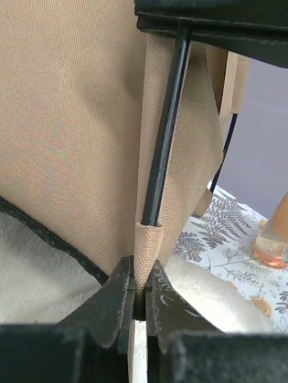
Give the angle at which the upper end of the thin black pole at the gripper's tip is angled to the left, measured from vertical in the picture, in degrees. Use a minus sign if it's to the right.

-11

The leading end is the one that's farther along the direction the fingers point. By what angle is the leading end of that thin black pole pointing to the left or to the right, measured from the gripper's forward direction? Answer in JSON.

{"direction": "right", "degrees": 12}

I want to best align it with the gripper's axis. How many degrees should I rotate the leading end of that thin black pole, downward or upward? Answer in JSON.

{"turn": "down", "degrees": 35}

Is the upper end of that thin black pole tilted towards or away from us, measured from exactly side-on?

Away

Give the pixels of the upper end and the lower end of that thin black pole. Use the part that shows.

x=186, y=25 and x=148, y=225

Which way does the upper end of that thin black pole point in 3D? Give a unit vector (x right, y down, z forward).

x=0.18, y=-0.97, z=0.19

